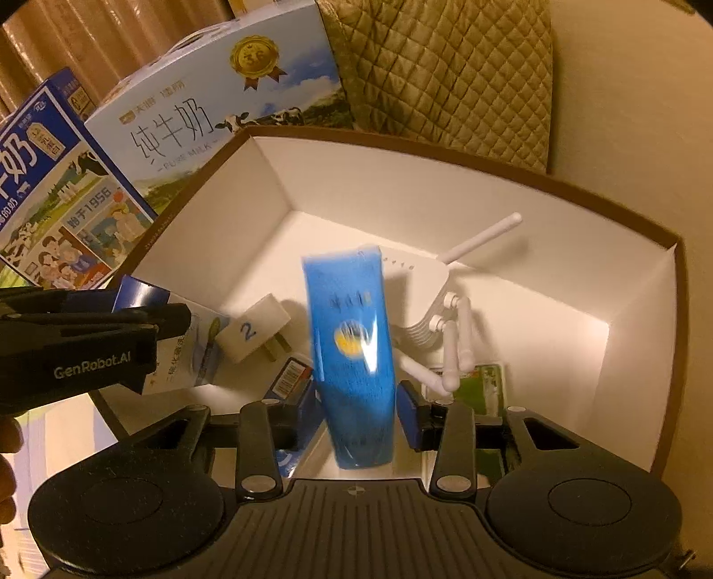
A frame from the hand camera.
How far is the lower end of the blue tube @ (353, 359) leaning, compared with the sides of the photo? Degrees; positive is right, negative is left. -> 7
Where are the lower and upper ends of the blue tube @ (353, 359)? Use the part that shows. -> (367, 467) and (339, 251)
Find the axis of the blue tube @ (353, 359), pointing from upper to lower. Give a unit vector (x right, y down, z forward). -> (0.13, 0.96, -0.26)
